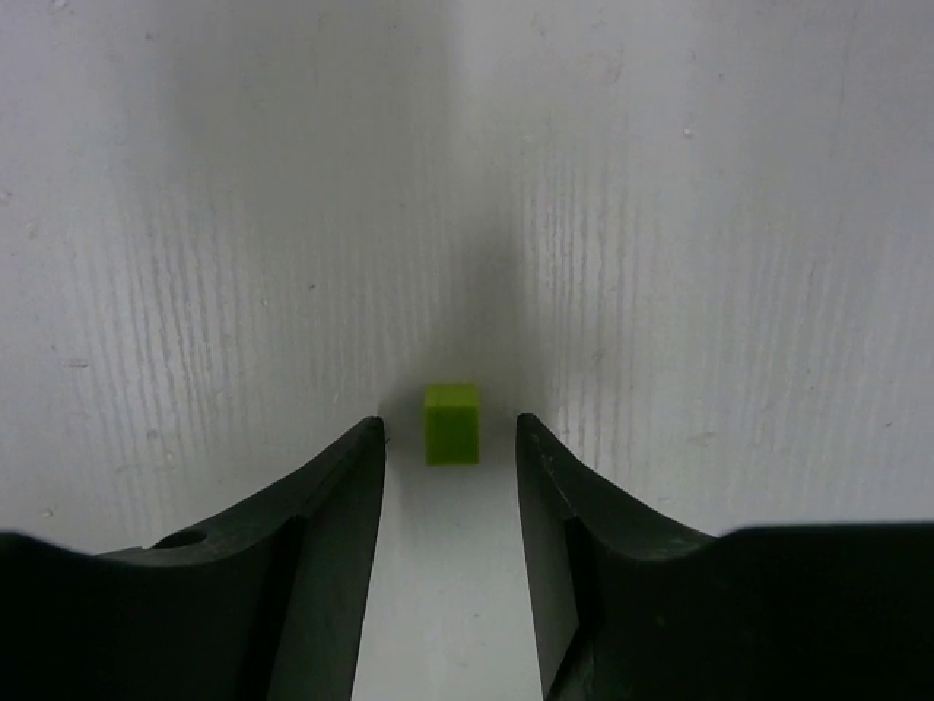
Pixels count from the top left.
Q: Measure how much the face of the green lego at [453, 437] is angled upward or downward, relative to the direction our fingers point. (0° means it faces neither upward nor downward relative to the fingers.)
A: Upward by 35°
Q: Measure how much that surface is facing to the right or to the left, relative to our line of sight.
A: To the right by 1°
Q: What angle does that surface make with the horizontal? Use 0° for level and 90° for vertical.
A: 2°
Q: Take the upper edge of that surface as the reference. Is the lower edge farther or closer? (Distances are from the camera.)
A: Farther
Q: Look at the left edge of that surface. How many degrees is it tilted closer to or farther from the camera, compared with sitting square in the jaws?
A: Closer to the camera by 3°
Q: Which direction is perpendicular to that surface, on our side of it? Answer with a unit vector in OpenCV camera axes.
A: (0.04, 0.25, -0.97)
